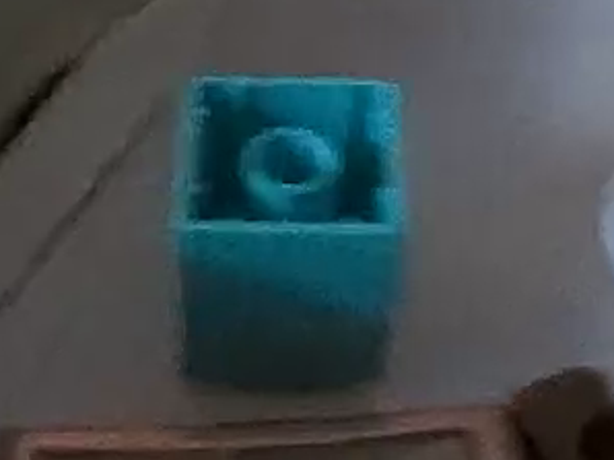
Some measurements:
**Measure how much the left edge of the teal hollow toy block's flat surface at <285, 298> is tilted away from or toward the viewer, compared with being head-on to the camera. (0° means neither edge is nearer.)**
Away by 4 degrees.

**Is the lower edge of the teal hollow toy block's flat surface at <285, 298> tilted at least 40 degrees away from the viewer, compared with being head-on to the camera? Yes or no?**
Yes.

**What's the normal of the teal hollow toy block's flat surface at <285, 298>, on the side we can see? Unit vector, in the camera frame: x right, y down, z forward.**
(-0.03, 0.77, -0.64)

